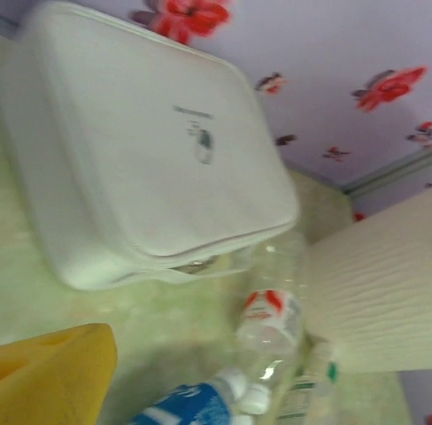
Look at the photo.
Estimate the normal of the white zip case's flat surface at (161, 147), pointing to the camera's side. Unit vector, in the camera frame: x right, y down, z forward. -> x=0.67, y=-0.35, z=-0.66
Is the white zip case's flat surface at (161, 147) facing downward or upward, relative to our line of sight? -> upward
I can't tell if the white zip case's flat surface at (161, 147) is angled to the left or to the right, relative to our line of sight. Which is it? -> to the right
